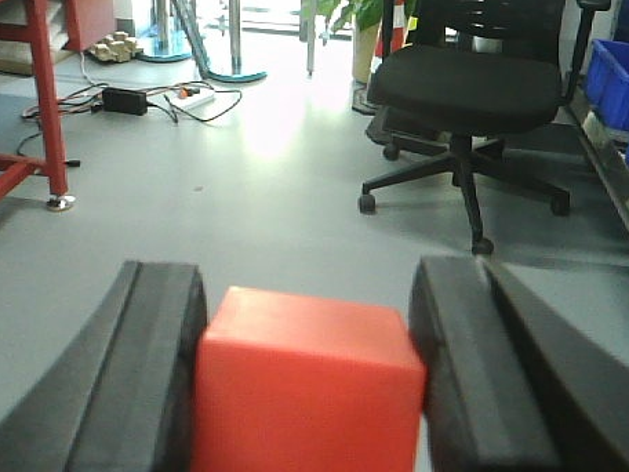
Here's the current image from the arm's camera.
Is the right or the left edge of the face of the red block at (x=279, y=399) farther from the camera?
Left
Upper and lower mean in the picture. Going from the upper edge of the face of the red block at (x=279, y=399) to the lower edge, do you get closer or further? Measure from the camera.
Further
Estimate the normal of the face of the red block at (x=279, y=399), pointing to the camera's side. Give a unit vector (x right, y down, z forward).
[-0.11, 0.19, -0.97]
